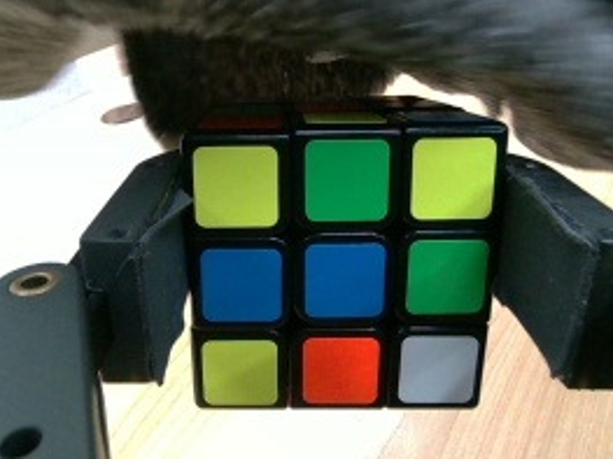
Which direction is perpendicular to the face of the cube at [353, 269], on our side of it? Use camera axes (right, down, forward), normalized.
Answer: [0.03, 0.31, -0.95]
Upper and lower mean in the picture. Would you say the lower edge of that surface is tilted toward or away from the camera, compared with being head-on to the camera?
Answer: Away.
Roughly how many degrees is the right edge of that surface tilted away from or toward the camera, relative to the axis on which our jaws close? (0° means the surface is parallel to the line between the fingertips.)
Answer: 1 degree toward.
